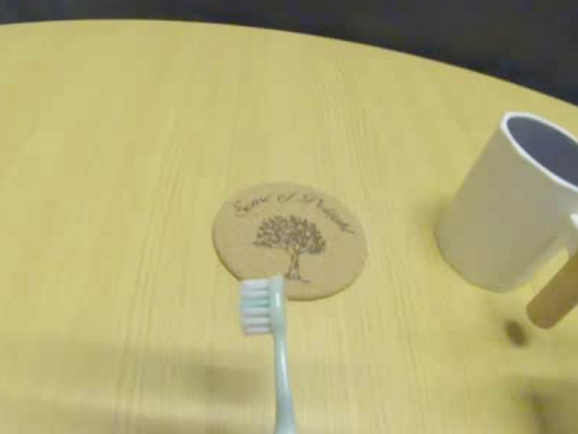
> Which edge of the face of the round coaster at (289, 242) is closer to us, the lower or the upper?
lower
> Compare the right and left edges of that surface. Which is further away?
right
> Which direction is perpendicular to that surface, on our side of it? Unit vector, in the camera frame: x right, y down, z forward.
x=0.21, y=-0.64, z=-0.73
